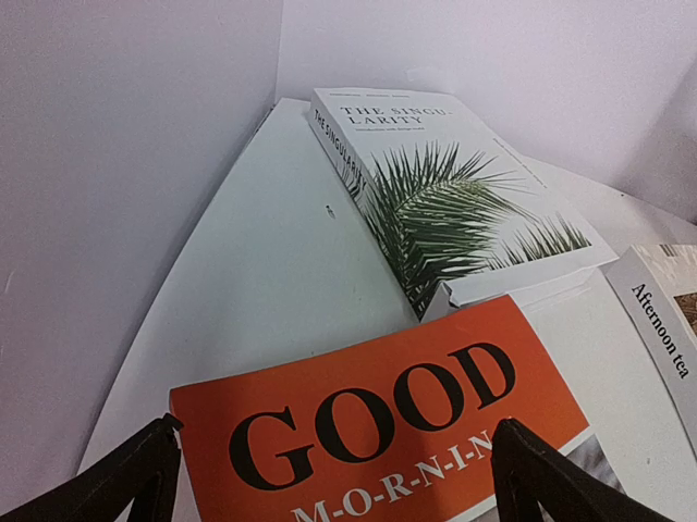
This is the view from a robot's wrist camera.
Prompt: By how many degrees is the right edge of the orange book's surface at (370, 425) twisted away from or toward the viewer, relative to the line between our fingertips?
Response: 7 degrees away.

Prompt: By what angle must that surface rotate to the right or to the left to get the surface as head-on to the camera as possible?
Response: Turn it 12 degrees left.

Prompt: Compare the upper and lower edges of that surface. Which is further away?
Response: Upper.

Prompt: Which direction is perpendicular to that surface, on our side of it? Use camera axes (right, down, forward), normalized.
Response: x=0.14, y=-0.65, z=-0.74

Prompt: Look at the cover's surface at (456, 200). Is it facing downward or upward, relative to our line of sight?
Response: Up.

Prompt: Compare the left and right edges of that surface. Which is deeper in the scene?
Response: Right.

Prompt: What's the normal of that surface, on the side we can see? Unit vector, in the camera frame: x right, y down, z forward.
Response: x=0.14, y=-0.66, z=-0.73

